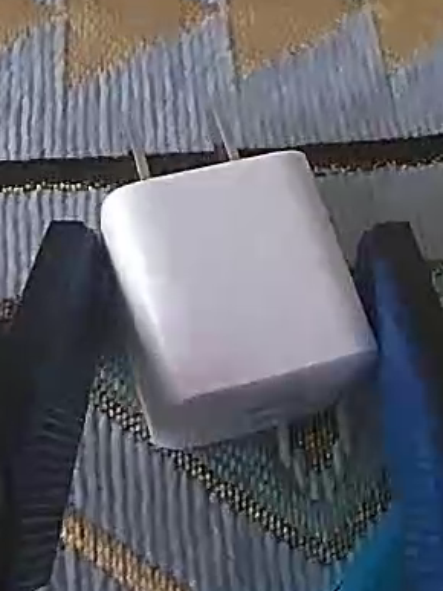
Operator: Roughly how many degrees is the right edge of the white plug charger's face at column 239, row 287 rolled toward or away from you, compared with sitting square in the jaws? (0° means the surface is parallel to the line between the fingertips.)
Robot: away from me by 4°
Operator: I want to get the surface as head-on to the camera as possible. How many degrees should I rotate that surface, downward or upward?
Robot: turn it downward by 16°
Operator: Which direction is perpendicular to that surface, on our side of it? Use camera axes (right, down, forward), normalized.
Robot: (0.08, -0.27, -0.96)
